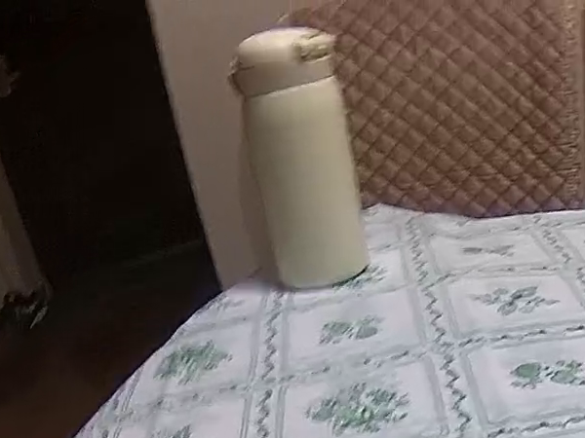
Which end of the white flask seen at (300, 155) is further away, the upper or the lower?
The lower end
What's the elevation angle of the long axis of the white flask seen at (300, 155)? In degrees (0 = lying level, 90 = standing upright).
89°
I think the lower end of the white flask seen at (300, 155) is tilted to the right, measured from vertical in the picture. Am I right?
Yep
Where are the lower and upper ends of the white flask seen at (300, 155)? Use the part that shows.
(329, 284) and (275, 28)
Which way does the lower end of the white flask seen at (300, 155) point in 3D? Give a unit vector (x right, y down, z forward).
[0.23, 0.93, 0.30]
